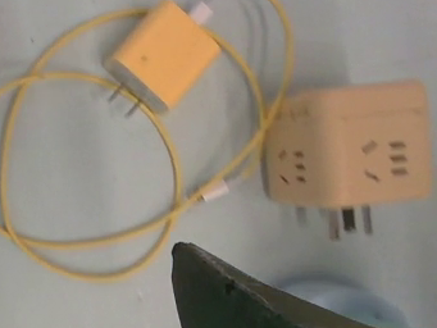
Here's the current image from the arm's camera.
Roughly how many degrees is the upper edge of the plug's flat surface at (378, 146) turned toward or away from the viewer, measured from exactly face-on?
3 deg away

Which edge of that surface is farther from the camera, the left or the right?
right

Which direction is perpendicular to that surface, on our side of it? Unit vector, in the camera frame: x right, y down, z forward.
[0.43, -0.02, -0.90]

